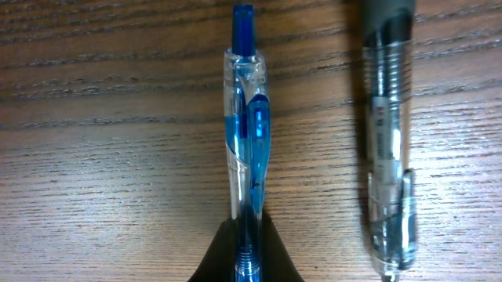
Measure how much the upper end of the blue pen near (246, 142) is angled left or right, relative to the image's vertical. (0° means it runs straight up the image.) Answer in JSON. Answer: {"direction": "left", "degrees": 1}
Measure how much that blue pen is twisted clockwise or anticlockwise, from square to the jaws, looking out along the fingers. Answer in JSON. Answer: {"direction": "anticlockwise", "degrees": 1}
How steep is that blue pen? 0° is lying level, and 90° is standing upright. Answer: 8 degrees.
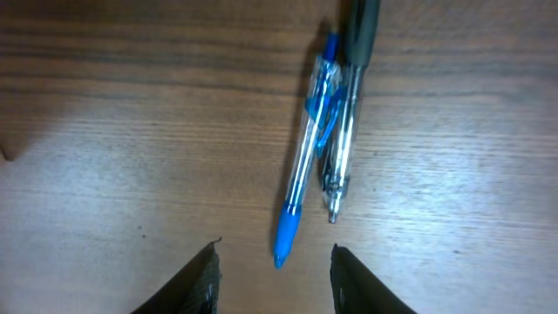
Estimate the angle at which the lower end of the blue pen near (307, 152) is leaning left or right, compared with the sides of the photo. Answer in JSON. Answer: {"direction": "left", "degrees": 15}
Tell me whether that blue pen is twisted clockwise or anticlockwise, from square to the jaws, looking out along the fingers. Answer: Clockwise.
